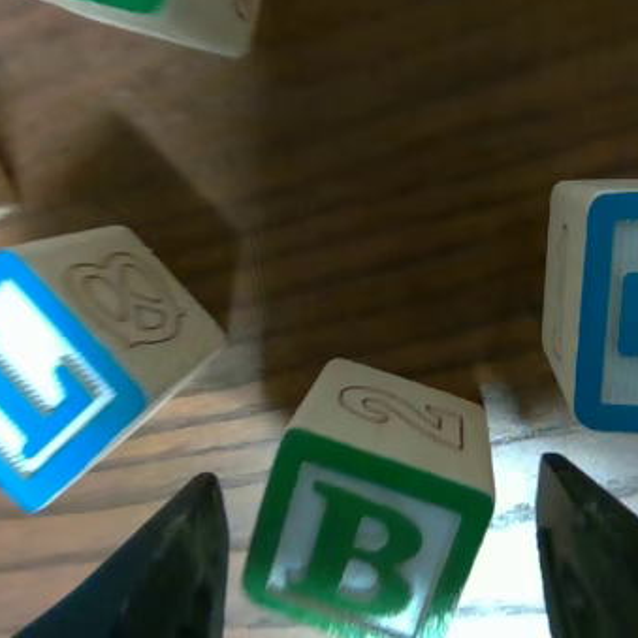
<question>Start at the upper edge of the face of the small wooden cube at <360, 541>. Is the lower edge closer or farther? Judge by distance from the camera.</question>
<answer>Farther</answer>
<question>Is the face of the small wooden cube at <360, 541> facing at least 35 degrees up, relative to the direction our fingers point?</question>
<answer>Nope</answer>
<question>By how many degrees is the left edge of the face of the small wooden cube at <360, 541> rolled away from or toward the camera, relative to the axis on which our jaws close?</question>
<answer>8 degrees away from the camera</answer>
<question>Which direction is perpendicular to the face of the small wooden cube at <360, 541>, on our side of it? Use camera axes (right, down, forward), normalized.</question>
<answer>(-0.22, 0.22, -0.95)</answer>
